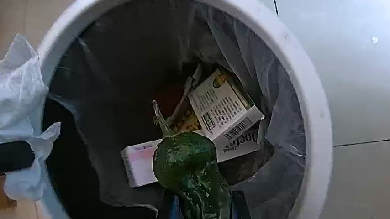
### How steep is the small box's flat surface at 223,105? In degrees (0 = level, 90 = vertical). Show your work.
Normal (right, down, forward): (-0.55, -0.16, -0.82)
Up: (-0.32, -0.01, -0.95)
Result: 17 degrees

